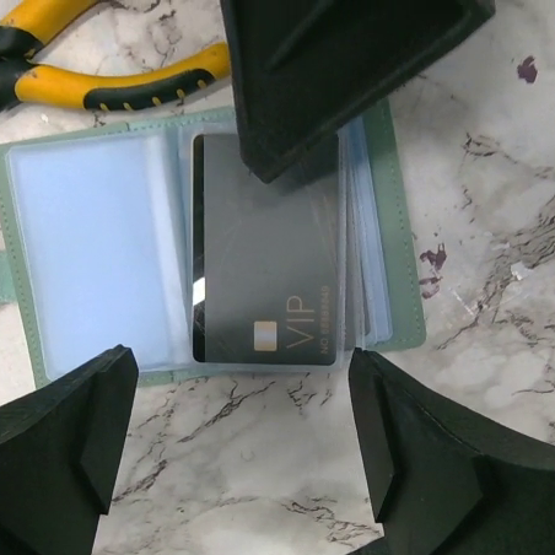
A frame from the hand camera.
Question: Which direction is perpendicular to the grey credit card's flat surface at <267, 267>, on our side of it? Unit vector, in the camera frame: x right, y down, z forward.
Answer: [-0.03, 0.10, -0.99]

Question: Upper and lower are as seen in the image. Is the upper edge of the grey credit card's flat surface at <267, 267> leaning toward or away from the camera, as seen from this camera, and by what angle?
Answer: 5 degrees toward.

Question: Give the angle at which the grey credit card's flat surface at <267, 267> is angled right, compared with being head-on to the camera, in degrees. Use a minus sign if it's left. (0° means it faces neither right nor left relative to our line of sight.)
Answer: -3

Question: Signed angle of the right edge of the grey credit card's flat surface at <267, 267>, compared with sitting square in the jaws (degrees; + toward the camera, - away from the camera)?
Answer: 4

